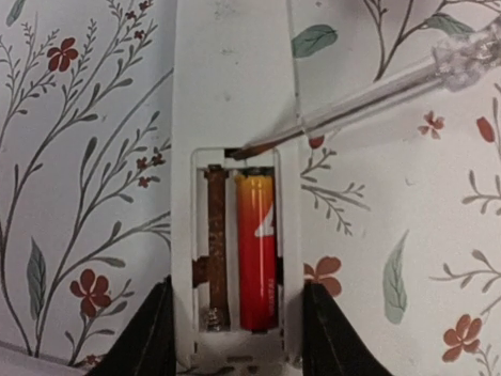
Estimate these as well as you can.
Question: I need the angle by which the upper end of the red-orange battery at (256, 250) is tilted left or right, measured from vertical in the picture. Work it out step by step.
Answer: Ends: upper (253, 169); lower (259, 330)
Result: left by 2 degrees

